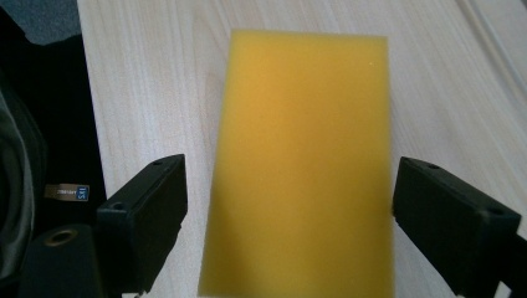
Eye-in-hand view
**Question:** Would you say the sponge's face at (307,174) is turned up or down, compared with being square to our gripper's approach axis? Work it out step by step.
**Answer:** Normal (right, down, forward): (-0.03, -0.21, -0.98)
Fingers: (-0.01, -0.31, 0.95)
Result: Up

